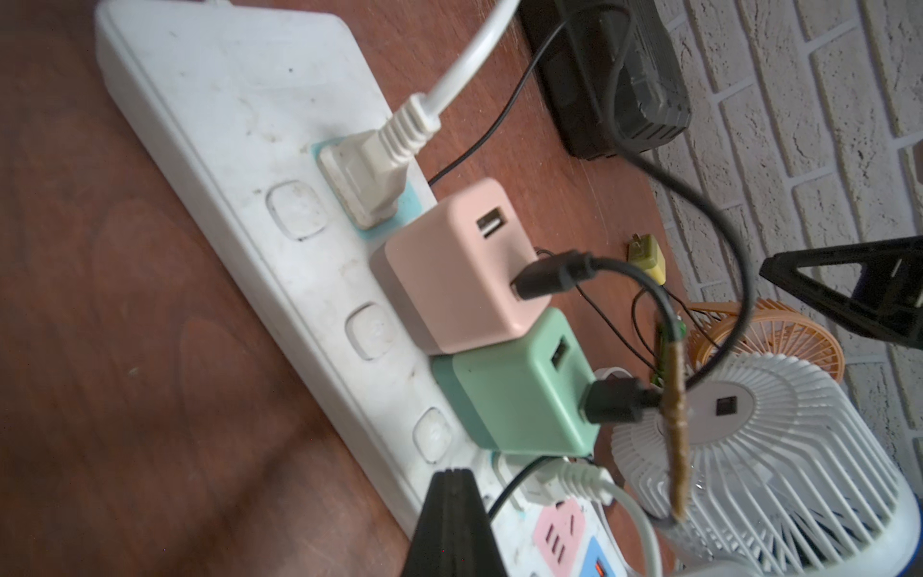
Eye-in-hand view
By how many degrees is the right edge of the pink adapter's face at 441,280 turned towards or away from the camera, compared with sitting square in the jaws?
33 degrees towards the camera
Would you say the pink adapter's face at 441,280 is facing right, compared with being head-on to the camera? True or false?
False
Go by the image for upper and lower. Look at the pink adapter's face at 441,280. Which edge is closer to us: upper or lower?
The upper edge
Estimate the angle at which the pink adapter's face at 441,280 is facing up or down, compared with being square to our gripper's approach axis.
2 degrees down
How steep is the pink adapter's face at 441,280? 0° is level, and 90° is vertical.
86 degrees
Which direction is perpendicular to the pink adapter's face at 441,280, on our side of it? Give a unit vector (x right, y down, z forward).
[-0.53, 0.40, -0.75]
